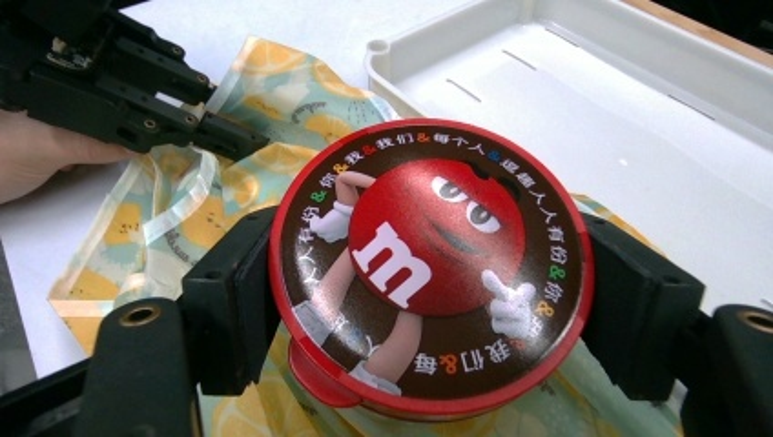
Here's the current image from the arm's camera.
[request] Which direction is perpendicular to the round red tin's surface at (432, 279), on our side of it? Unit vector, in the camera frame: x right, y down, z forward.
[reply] [0.01, -0.49, -0.87]
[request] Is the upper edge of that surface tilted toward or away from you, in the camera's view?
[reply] away
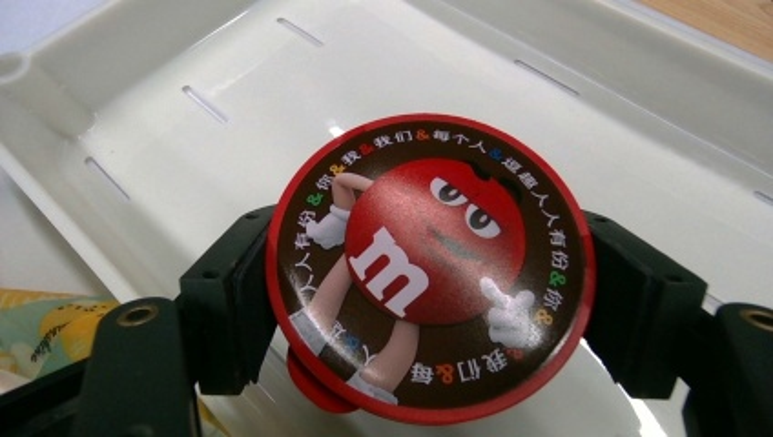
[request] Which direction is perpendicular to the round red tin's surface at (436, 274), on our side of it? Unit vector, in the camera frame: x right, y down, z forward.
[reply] [0.00, -0.39, -0.92]
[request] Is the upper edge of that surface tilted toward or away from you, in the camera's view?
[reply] away
